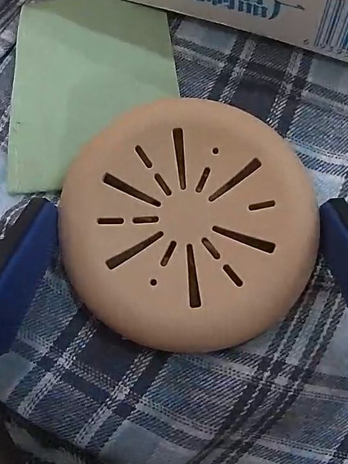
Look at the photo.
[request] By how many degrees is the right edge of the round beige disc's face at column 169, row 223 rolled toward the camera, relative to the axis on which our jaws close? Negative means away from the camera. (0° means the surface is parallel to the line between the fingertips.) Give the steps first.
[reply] Normal (right, down, forward): x=-0.08, y=-0.19, z=-0.98
Line between the fingertips: x=1.00, y=0.01, z=-0.03
Result: 3
